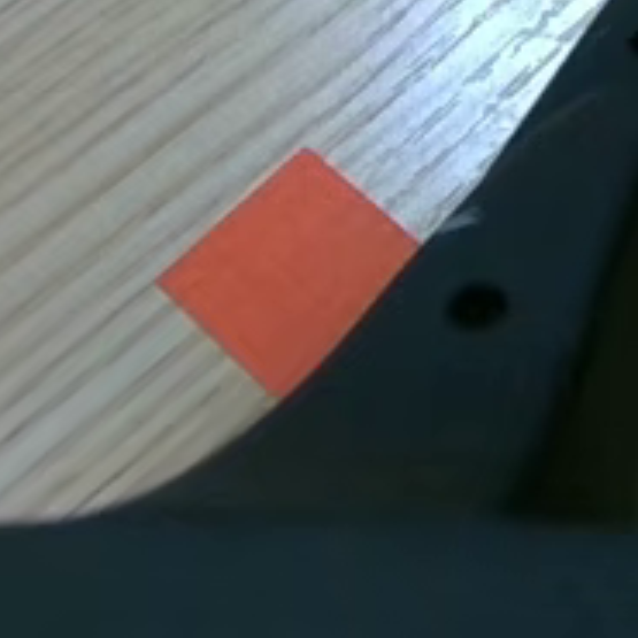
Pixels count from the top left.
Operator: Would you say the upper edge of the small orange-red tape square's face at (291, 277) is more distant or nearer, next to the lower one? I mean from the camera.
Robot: more distant
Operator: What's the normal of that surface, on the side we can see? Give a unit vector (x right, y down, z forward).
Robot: (-0.27, -0.30, -0.92)
